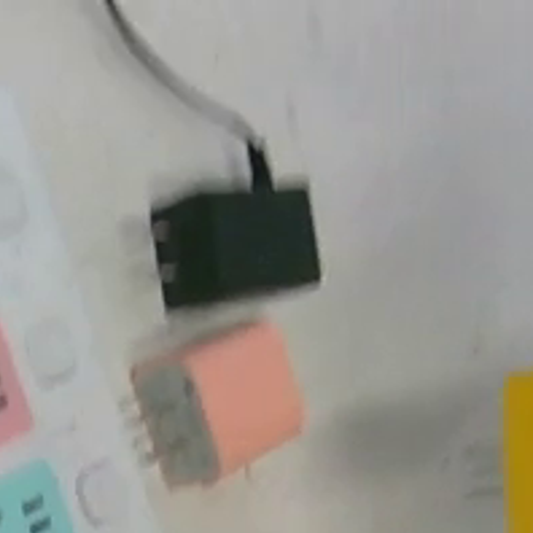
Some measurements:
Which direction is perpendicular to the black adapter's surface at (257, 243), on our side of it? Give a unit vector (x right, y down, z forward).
[0.74, -0.20, -0.64]

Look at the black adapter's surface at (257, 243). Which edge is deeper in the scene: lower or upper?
the upper edge

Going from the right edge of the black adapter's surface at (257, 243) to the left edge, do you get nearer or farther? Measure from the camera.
nearer

